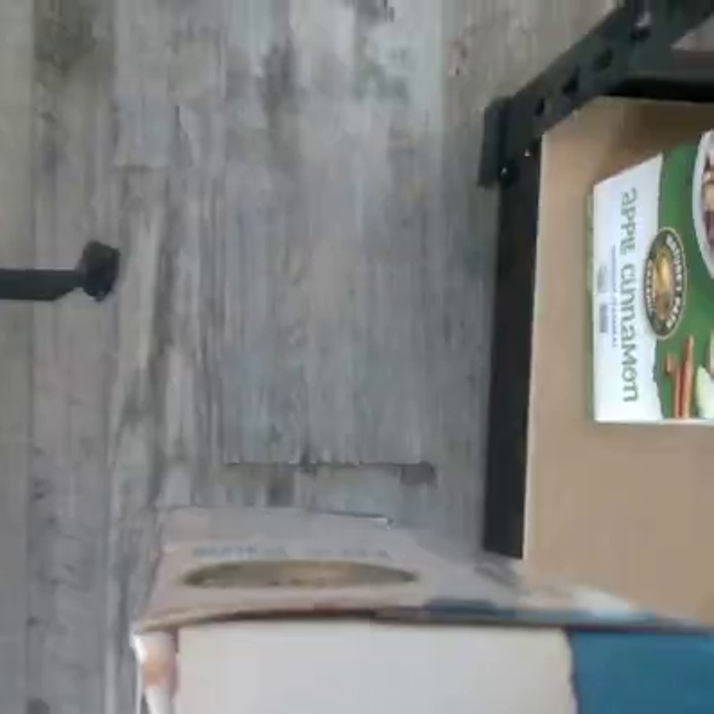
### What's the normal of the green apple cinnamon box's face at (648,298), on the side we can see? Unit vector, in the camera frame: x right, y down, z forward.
x=-0.97, y=0.01, z=-0.23

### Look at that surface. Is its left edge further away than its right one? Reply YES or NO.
YES

